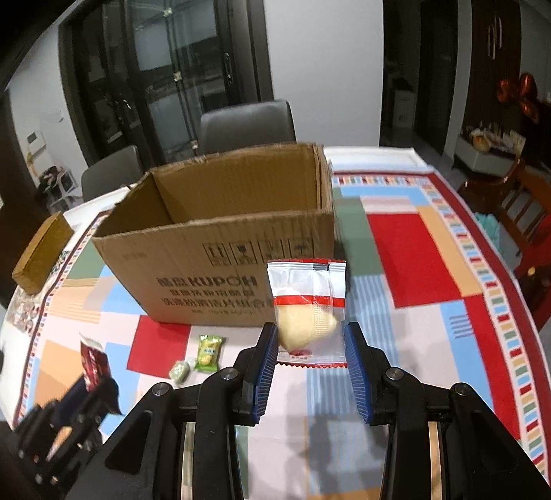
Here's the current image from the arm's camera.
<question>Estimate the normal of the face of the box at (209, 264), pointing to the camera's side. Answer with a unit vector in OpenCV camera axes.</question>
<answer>x=-0.09, y=0.70, z=-0.71</answer>
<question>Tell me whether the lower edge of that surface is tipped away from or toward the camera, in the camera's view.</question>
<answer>Away from the camera</answer>
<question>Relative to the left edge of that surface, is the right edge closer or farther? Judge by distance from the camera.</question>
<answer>Closer</answer>
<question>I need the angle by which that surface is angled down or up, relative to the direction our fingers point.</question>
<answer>33 degrees down</answer>
